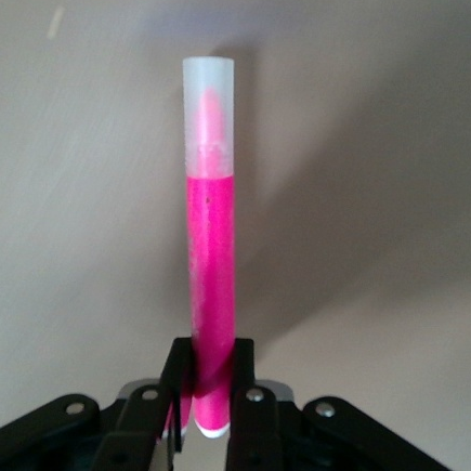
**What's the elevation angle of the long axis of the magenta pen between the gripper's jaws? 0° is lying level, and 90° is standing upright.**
7°

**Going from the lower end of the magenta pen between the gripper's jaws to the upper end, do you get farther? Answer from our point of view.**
No

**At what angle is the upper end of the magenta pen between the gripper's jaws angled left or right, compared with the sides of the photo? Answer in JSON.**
{"direction": "left", "degrees": 1}

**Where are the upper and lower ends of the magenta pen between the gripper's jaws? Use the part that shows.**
(208,57) and (214,436)

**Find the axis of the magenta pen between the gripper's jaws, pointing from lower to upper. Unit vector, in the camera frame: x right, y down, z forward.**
[0.00, -0.96, -0.28]

